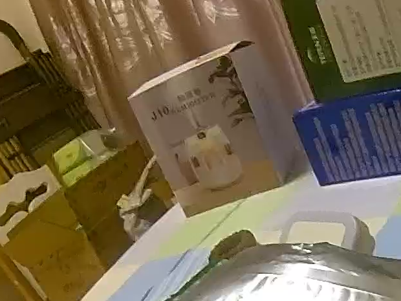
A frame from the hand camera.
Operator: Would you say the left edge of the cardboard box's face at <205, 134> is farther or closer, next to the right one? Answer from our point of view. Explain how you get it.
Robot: Normal (right, down, forward): (-0.31, 0.30, -0.90)
Result: farther
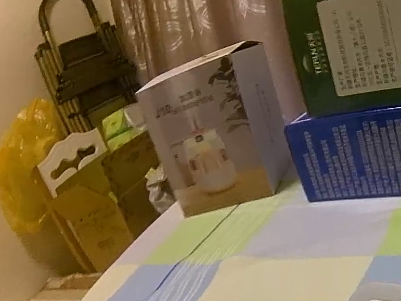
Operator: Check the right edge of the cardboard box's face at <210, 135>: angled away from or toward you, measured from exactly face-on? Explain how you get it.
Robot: Normal (right, down, forward): (-0.40, 0.35, -0.85)
Result: toward
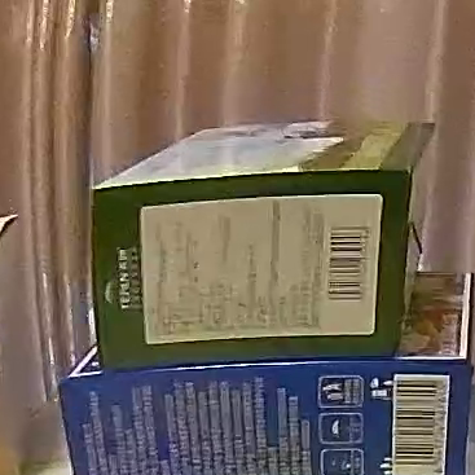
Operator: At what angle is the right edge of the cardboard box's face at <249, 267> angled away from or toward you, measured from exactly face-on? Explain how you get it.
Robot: Normal (right, down, forward): (-0.21, 0.22, -0.95)
Result: 12 deg toward
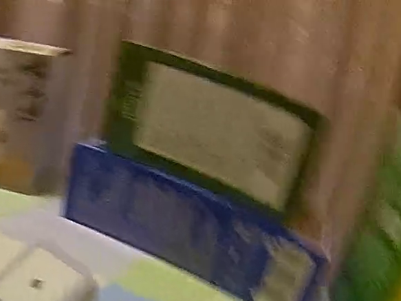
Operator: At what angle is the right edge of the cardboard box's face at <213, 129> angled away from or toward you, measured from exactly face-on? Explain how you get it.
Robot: Normal (right, down, forward): (-0.24, 0.08, -0.97)
Result: 12 deg toward
